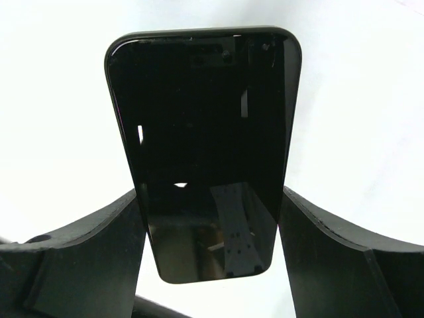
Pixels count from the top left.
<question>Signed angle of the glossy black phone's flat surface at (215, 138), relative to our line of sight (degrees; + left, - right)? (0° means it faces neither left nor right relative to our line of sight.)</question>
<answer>-3</answer>
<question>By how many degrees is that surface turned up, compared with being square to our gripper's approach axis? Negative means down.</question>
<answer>23</answer>
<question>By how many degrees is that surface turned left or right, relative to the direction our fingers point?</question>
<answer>Right by 3 degrees.</answer>
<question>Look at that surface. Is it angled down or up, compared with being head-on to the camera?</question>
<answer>Down.</answer>
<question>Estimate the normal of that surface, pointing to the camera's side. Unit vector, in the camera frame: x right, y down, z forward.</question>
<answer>x=0.04, y=0.46, z=-0.89</answer>
